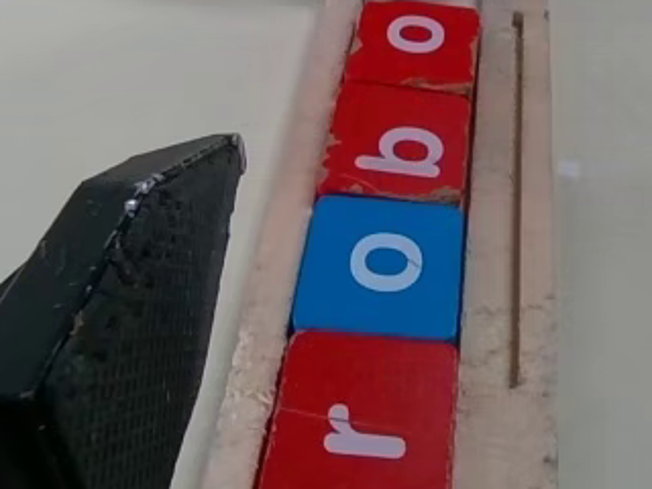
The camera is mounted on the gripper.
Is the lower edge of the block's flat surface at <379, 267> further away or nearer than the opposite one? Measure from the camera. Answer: nearer
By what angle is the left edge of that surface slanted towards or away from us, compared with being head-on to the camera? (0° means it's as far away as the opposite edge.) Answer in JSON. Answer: {"direction": "away", "degrees": 2}
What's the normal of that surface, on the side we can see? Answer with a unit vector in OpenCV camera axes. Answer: (-0.09, -0.55, -0.83)
